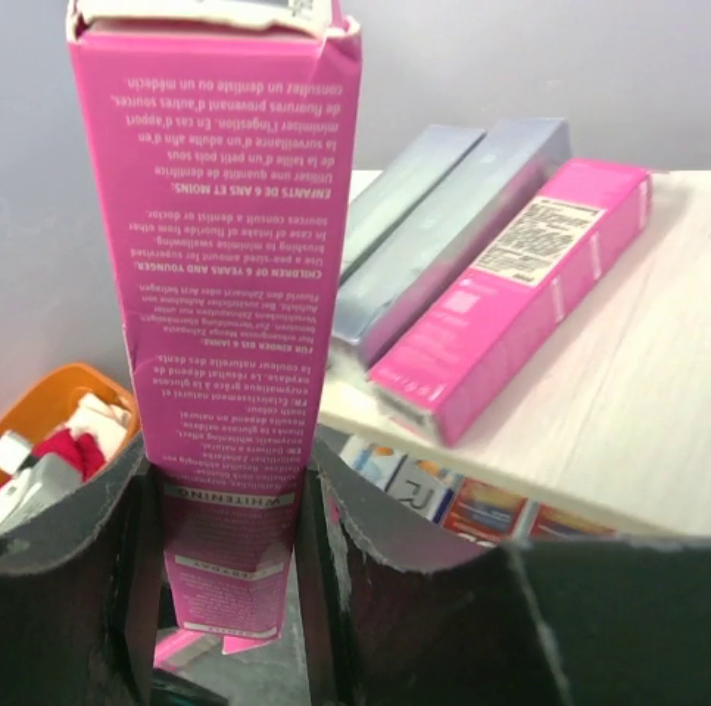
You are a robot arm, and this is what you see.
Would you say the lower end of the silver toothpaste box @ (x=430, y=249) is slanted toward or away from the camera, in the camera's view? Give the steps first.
Ends: lower (x=325, y=363); upper (x=554, y=114)
Axis, upper to lower (right, down, forward): (-0.62, 0.70, -0.36)
Result: toward

